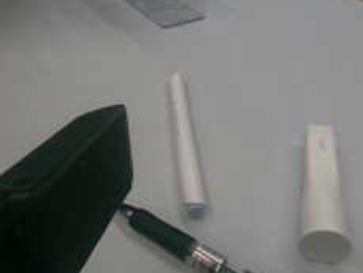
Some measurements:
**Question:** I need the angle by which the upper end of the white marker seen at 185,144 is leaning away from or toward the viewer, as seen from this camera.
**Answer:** 50° away

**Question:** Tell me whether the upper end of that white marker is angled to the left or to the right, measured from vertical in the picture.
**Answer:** left

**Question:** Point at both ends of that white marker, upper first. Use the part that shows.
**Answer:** 175,73 and 195,217

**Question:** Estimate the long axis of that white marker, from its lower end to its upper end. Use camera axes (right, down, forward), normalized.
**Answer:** [-0.09, -0.65, 0.75]

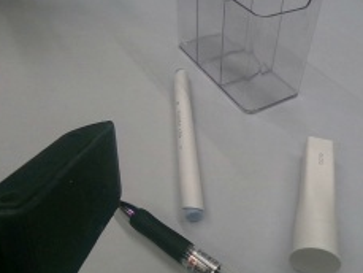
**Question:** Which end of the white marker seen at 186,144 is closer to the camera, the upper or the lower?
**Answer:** lower

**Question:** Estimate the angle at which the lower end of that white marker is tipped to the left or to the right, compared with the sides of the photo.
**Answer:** 5° right

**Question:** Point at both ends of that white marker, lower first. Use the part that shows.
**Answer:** 193,221 and 180,69

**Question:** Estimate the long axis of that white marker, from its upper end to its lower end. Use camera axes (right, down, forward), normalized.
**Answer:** [0.05, 0.70, -0.71]

